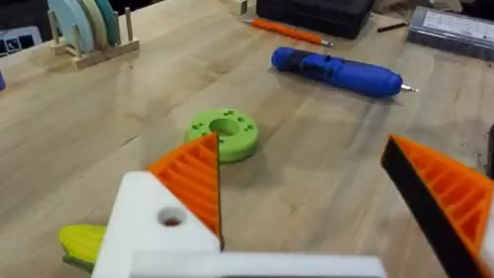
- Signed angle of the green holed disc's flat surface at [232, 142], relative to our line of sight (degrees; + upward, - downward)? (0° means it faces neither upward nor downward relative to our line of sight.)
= 50
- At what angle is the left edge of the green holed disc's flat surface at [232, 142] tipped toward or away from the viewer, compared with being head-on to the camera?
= Toward the viewer by 7°
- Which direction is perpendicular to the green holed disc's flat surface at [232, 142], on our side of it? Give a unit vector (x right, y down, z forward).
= [0.11, -0.77, -0.63]
